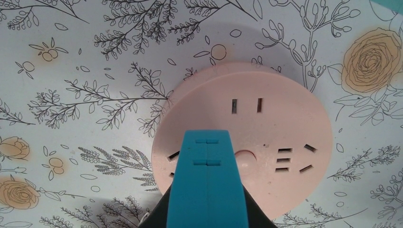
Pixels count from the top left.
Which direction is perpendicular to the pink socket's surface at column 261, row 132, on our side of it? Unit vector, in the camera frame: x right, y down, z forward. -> (0.04, 0.41, -0.91)
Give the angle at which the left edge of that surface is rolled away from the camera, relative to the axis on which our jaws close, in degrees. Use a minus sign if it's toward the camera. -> -3
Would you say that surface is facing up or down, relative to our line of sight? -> Down
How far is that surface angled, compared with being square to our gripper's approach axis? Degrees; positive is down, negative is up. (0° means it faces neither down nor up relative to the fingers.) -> -1
